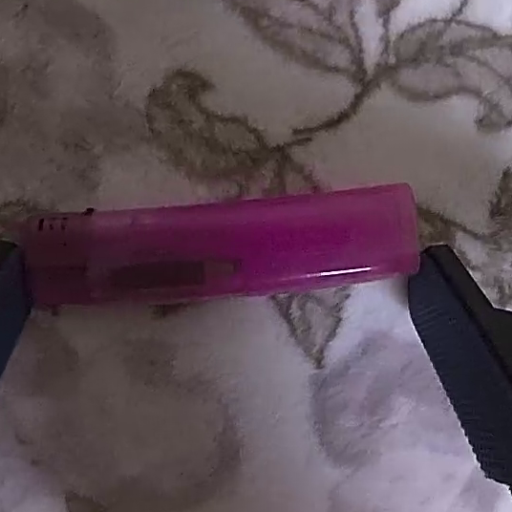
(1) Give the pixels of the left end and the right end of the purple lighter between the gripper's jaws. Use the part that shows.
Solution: x=15, y=265 and x=418, y=226
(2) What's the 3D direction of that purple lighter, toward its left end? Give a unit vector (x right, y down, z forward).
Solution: (-0.99, 0.11, -0.01)
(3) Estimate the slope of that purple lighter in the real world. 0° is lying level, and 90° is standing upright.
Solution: 0°.
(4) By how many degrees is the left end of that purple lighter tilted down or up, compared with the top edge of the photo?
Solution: 6° down.
